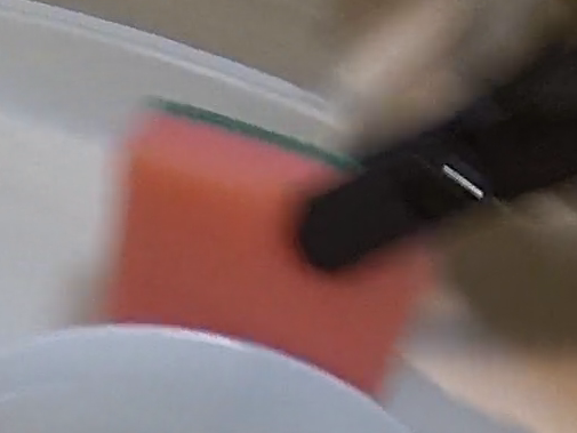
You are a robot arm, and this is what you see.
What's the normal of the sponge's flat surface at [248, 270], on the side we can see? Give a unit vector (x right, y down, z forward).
(-0.08, 0.34, -0.94)
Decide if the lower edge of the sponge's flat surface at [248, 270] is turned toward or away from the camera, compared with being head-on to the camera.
away from the camera
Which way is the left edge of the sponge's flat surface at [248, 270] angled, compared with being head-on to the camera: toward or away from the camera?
away from the camera
